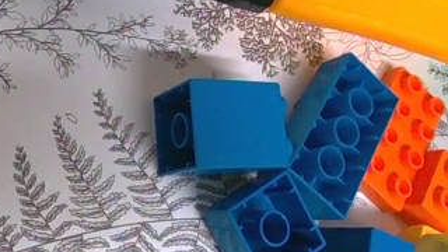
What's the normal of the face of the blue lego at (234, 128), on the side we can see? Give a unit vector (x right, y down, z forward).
x=0.51, y=-0.18, z=-0.84
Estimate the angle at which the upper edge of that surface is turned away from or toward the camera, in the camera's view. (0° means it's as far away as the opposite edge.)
Away by 12°
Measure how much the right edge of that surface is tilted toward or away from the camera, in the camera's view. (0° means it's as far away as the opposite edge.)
Away by 33°
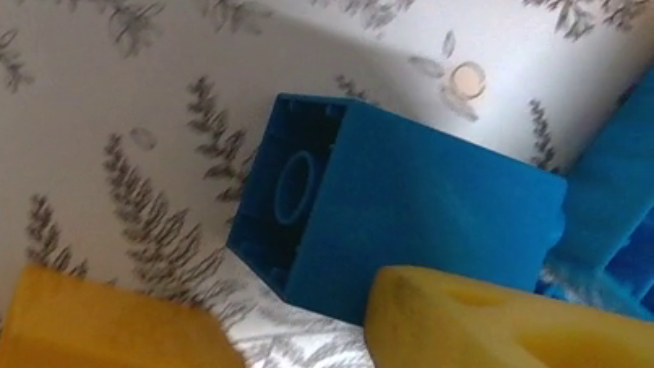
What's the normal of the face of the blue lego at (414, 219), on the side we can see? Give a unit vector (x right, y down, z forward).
x=0.37, y=0.16, z=-0.92
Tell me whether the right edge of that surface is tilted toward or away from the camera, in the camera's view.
Away
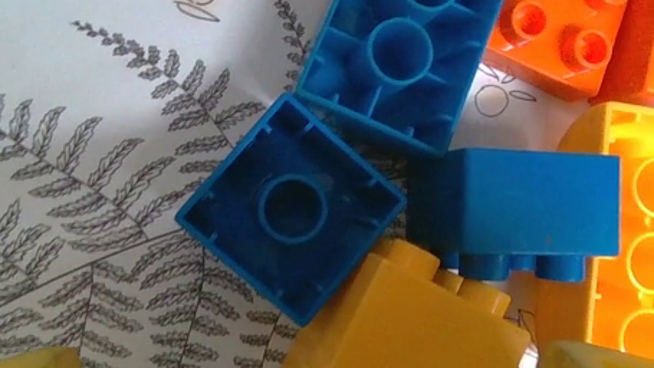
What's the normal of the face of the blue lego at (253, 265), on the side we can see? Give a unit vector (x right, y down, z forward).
x=0.18, y=-0.09, z=-0.98
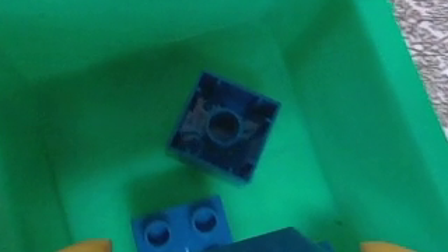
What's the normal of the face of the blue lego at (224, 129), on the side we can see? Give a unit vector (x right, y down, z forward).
x=0.14, y=-0.18, z=-0.97
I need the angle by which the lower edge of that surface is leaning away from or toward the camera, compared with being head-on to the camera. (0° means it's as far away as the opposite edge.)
Toward by 10°
